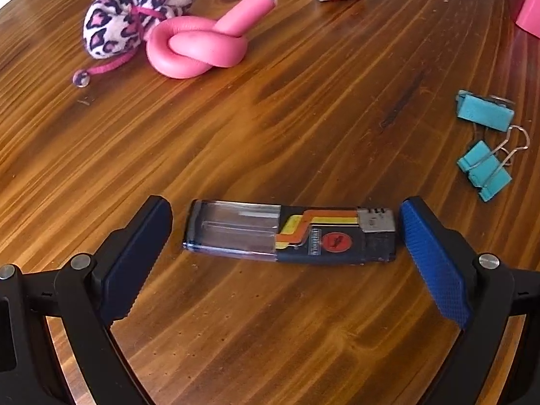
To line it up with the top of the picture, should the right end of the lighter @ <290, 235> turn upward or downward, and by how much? turn it 4° up
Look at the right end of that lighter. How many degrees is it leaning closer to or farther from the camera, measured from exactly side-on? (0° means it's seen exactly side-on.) 3° closer
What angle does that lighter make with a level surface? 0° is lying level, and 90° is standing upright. 0°
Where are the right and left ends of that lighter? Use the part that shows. <395, 237> and <185, 223>
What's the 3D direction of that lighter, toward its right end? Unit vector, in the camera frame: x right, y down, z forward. [0.99, 0.07, -0.12]
